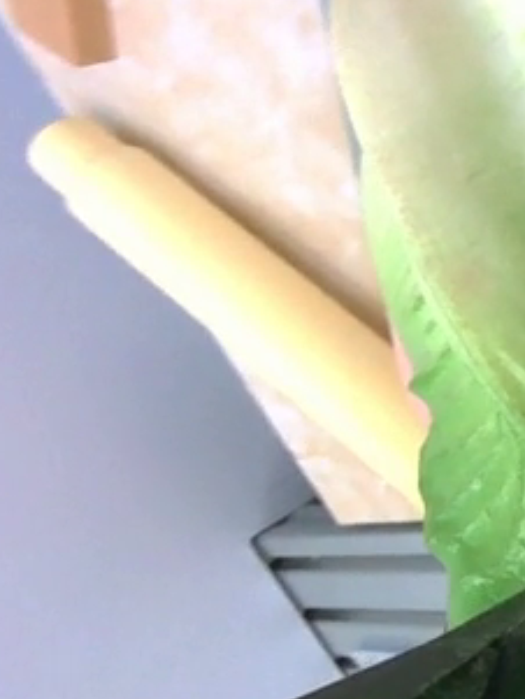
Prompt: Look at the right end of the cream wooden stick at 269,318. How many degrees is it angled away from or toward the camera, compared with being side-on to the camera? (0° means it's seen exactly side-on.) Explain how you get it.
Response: Ends: right 447,474; left 48,126
Axis, left to right (right, down, forward): x=0.59, y=0.60, z=-0.53
Result: 34° toward the camera

